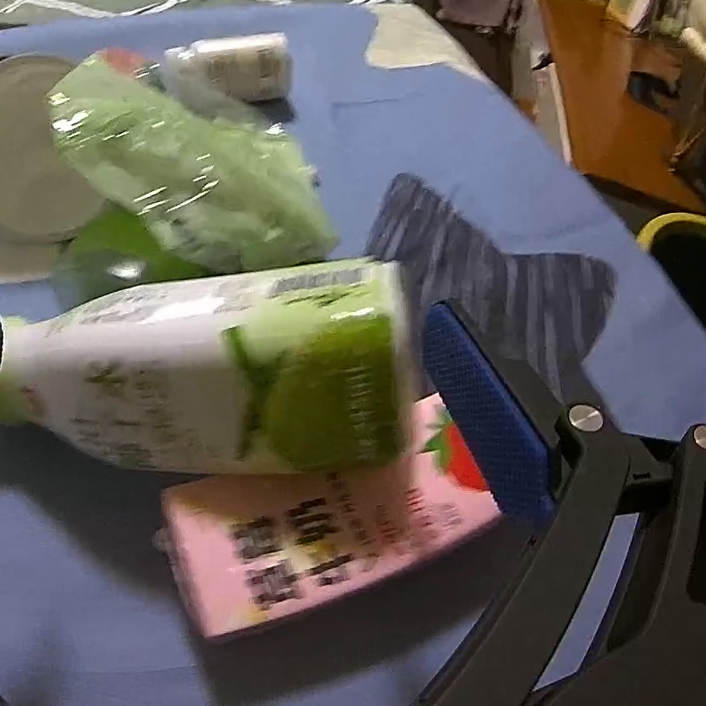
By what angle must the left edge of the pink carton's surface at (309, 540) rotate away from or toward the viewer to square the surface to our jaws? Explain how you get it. Normal (right, down, forward): (0.16, -0.55, -0.82)
Line between the fingertips: (0.96, -0.05, 0.29)
Result: Turn it toward the viewer by 3°
